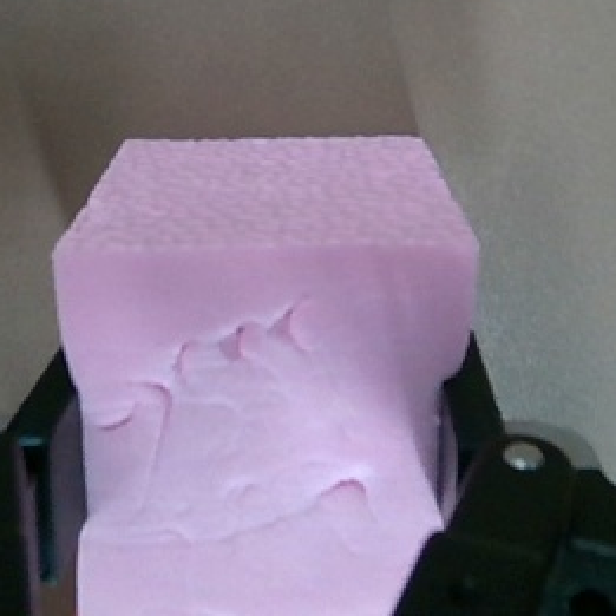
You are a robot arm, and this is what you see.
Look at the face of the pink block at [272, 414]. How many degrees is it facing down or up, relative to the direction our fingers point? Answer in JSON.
{"direction": "down", "degrees": 6}
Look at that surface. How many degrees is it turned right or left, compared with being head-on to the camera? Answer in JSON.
{"direction": "right", "degrees": 2}
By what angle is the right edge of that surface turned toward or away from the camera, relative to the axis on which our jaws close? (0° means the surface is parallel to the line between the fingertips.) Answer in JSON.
{"direction": "away", "degrees": 5}
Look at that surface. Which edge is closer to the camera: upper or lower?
The upper edge.
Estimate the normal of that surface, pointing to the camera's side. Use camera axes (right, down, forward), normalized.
(0.06, 0.44, -0.90)
